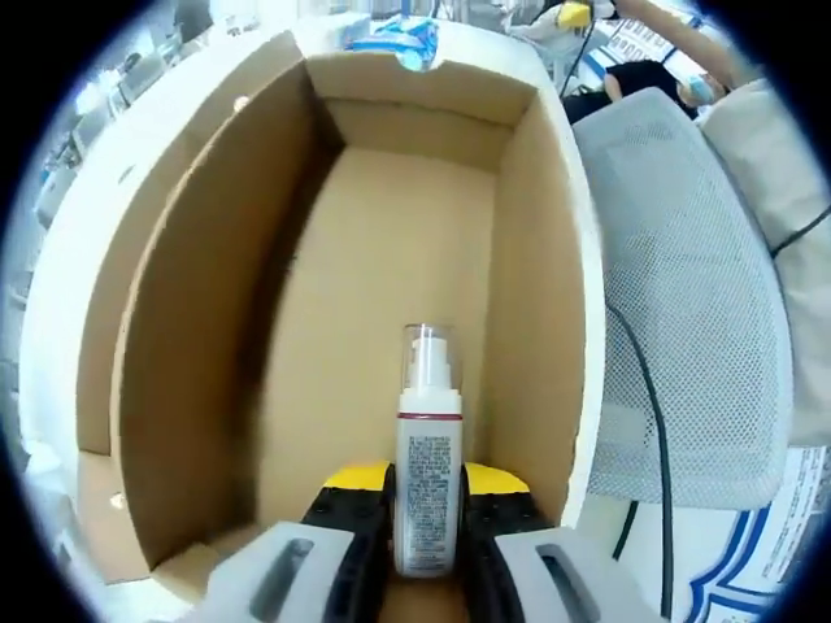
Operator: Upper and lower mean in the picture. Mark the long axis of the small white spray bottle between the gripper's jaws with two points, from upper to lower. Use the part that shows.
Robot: (430, 325) and (425, 577)
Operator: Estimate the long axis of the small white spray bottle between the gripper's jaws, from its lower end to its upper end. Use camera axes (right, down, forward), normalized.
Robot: x=0.04, y=-0.84, z=0.53
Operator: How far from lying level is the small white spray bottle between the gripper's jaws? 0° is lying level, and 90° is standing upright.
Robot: 16 degrees
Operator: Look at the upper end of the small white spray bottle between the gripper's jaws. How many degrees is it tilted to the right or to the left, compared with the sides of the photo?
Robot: Right by 1 degree
